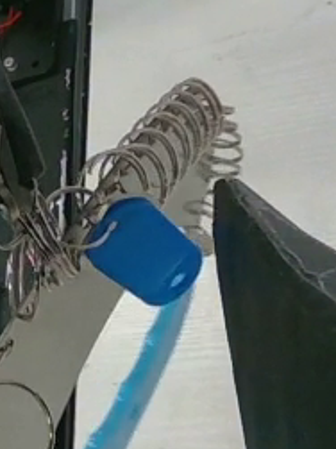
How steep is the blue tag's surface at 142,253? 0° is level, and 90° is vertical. 36 deg.
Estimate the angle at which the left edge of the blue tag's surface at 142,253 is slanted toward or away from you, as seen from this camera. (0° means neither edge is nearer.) 4 deg toward me.
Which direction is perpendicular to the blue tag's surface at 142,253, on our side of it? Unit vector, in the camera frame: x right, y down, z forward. (0.11, 0.05, -0.99)
